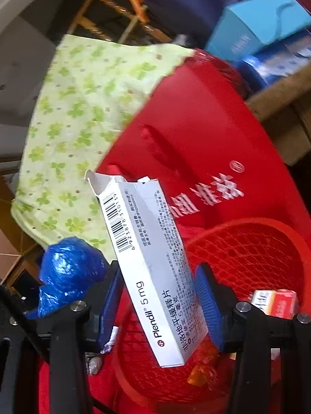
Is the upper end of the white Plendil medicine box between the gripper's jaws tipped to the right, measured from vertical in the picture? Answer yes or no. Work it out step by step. Ends: upper x=118, y=161; lower x=187, y=364
Result: No
